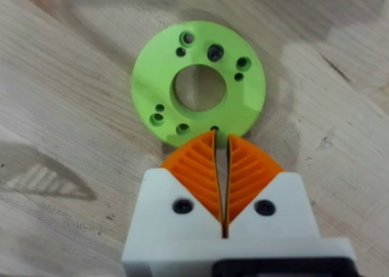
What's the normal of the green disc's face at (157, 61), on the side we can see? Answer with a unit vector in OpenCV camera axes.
(-0.05, 0.39, -0.92)
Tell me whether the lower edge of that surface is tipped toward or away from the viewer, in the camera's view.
away from the viewer
